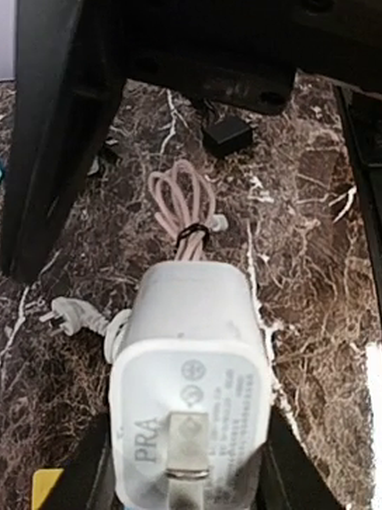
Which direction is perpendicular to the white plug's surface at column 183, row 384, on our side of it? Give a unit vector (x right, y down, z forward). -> x=-0.01, y=0.26, z=-0.97
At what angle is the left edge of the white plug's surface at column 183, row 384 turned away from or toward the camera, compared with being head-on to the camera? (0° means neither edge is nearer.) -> Away from the camera by 2 deg
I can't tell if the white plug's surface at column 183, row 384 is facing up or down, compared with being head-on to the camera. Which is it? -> Down
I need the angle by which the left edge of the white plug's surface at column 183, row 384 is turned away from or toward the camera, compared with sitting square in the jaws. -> Away from the camera by 2 deg
